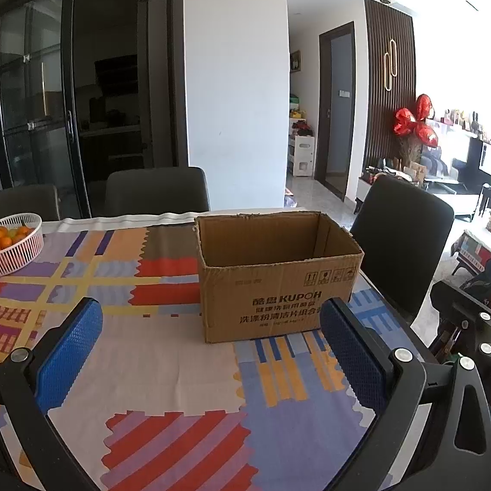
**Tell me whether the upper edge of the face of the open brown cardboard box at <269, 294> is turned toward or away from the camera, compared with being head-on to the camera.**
Toward the camera.

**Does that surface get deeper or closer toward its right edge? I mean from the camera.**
Deeper.

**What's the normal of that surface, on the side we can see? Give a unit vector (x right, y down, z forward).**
(0.18, 0.53, -0.83)

